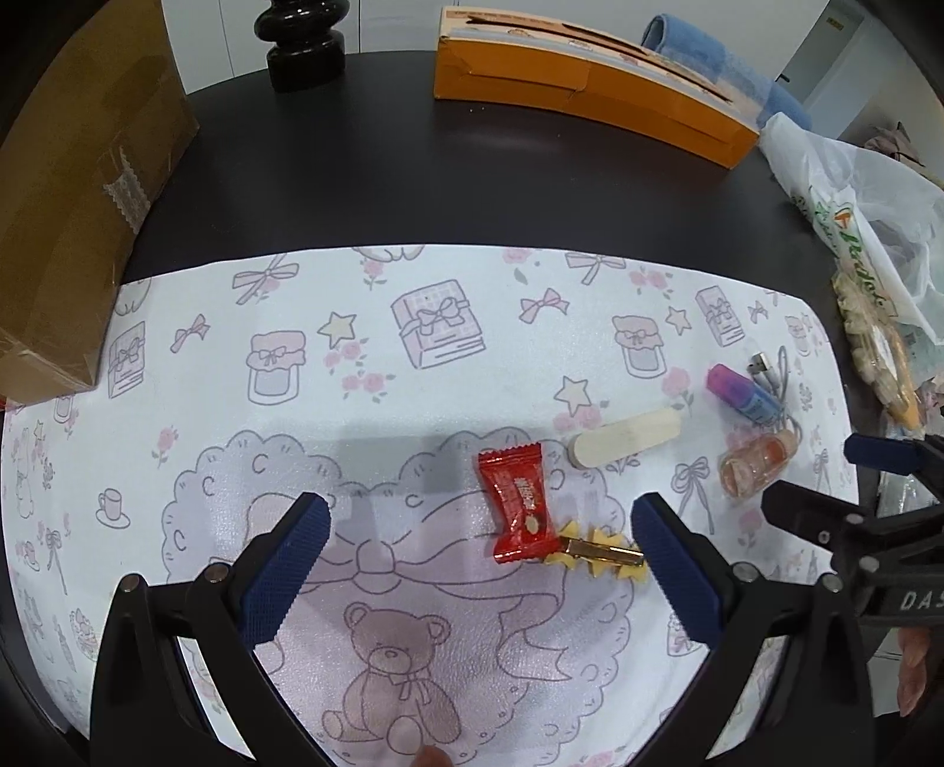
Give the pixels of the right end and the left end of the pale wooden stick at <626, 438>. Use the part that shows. <682, 417> and <569, 457>
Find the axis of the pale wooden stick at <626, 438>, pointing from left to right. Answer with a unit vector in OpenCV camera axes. x=0.95, y=-0.20, z=0.23
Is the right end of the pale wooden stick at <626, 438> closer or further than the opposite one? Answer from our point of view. further
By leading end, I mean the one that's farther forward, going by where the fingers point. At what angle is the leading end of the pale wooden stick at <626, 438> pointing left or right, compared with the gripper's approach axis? right by 74°
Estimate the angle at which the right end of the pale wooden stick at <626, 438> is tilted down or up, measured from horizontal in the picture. up by 19°
